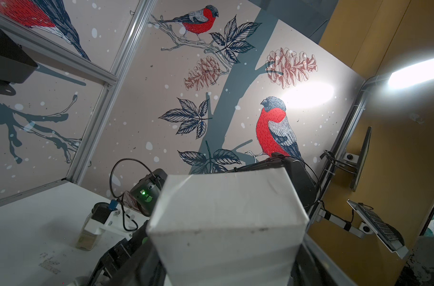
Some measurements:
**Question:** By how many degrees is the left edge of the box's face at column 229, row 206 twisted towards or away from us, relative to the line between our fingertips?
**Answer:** 1 degree away.

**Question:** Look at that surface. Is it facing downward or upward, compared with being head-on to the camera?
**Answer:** Up.

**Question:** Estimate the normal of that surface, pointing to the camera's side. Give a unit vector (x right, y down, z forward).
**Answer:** x=-0.06, y=-0.82, z=-0.57

